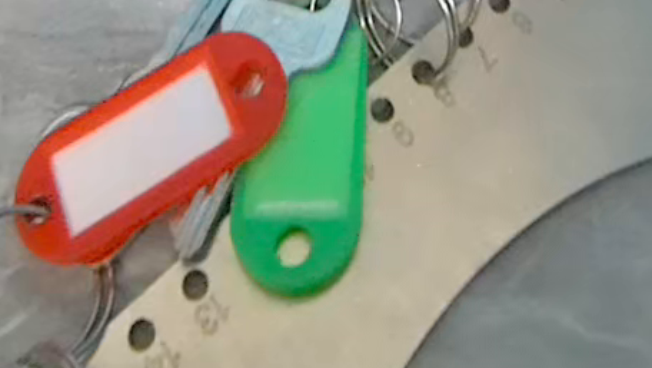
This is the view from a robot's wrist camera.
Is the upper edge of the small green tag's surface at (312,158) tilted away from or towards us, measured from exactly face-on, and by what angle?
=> away from us by 25°
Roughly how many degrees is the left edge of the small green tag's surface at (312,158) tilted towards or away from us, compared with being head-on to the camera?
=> away from us by 3°
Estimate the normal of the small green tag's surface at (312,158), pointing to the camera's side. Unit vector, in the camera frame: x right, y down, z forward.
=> [-0.04, -0.40, -0.92]
